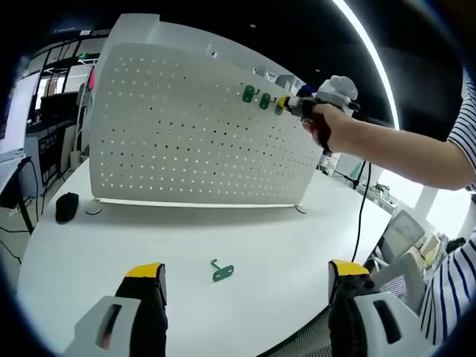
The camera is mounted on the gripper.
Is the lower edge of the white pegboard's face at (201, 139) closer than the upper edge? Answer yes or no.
no

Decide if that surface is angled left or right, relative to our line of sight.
right

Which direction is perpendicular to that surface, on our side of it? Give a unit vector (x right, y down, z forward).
(0.41, 0.42, -0.81)

